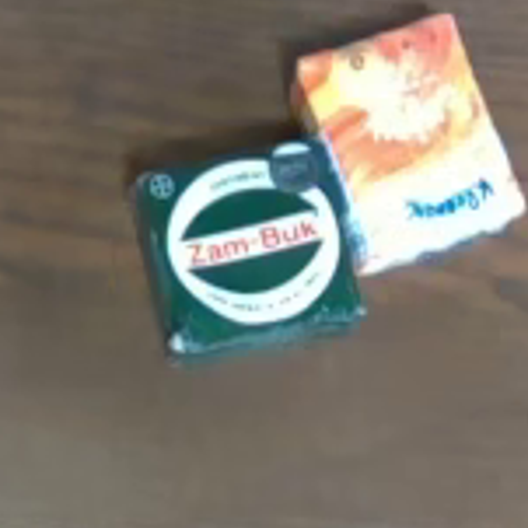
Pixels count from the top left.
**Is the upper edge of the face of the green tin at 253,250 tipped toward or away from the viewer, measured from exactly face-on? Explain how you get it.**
Normal (right, down, forward): [0.18, -0.31, -0.94]
Result: away

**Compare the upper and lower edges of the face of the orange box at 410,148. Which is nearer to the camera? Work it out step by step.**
Normal (right, down, forward): [0.09, -0.27, -0.96]
Result: lower

